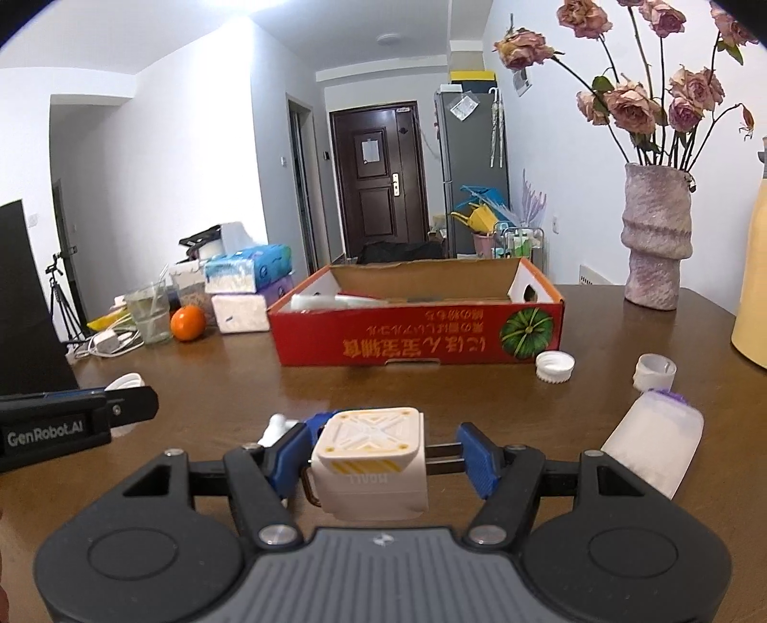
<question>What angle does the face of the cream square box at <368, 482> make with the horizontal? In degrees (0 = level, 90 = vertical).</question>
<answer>77 degrees.</answer>
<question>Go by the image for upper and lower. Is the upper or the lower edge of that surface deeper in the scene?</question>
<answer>Lower.</answer>
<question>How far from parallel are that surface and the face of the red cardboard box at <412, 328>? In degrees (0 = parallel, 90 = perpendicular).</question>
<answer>19 degrees.</answer>
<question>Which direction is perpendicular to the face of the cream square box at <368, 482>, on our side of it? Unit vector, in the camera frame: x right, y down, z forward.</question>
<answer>[-0.02, 0.12, -0.99]</answer>
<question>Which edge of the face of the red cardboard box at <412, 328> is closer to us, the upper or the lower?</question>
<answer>Upper.</answer>
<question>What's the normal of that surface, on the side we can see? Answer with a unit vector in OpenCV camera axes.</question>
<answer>[-0.15, 0.40, -0.90]</answer>
